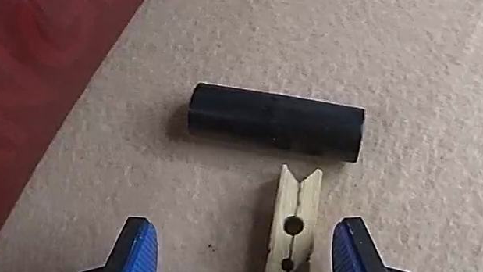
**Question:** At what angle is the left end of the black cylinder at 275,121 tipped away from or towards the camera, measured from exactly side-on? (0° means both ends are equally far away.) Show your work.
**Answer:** Ends: left 189,103; right 362,138
Axis, right to left (right, down, forward): [-0.97, -0.20, 0.16]
Result: 6 degrees away from the camera

